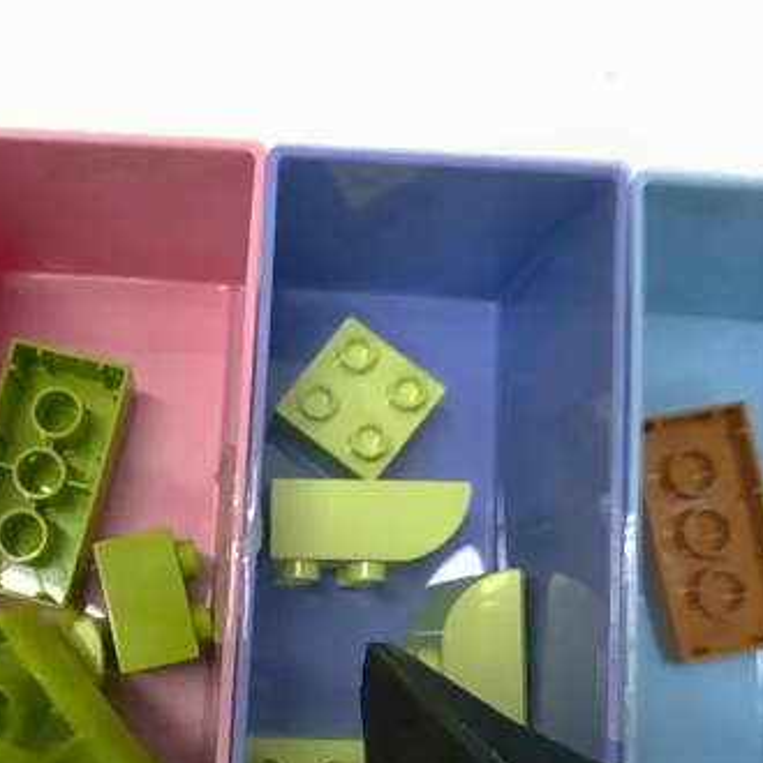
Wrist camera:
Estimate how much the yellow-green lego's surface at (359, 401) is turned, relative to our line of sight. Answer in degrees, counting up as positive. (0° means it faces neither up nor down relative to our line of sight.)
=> 15
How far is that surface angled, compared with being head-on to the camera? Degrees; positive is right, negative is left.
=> 9
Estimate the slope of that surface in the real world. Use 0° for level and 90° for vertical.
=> 3 deg
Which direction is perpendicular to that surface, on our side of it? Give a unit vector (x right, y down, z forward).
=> [0.18, -0.27, -0.95]
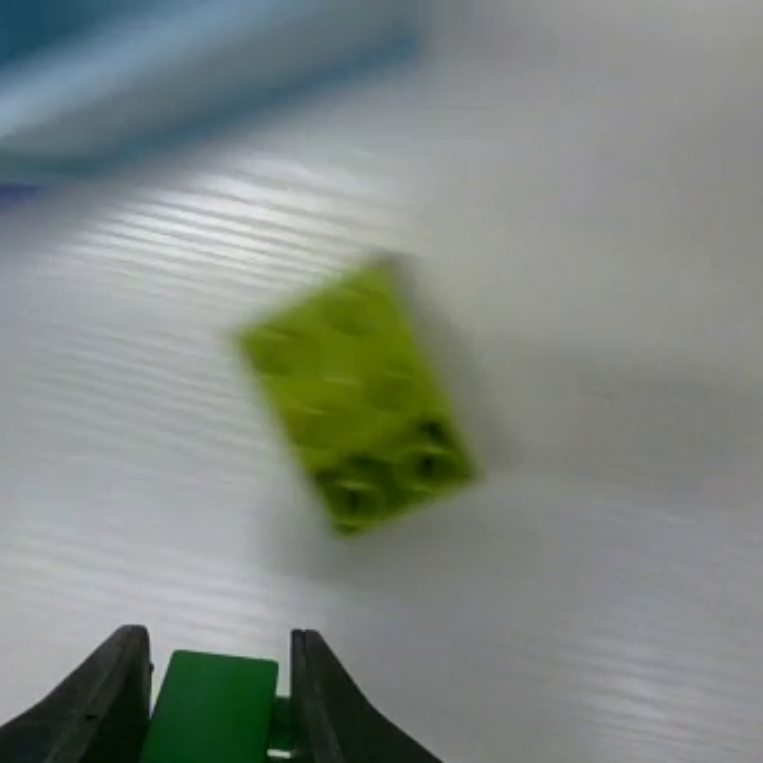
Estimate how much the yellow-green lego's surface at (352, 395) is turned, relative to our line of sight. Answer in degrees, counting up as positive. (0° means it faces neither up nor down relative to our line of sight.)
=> -9
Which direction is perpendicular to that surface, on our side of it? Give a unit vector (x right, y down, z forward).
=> [-0.04, 0.14, -0.99]
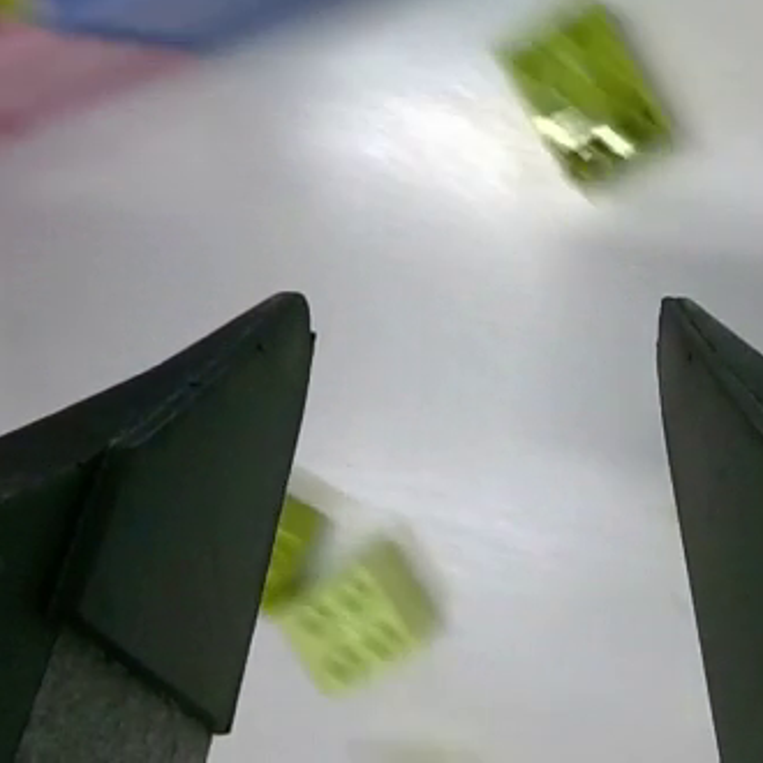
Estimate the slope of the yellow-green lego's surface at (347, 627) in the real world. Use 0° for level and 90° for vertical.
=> 1 deg
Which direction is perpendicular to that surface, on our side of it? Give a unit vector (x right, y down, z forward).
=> [-0.38, 0.25, -0.89]
